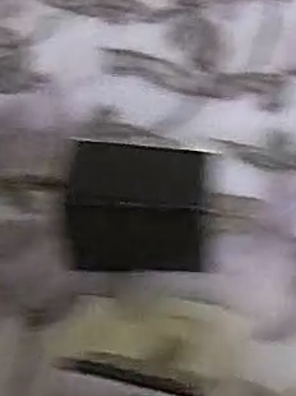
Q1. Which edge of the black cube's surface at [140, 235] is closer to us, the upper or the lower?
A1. the upper edge

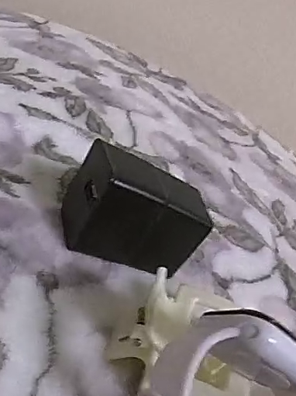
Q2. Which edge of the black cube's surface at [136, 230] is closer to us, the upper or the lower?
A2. the upper edge

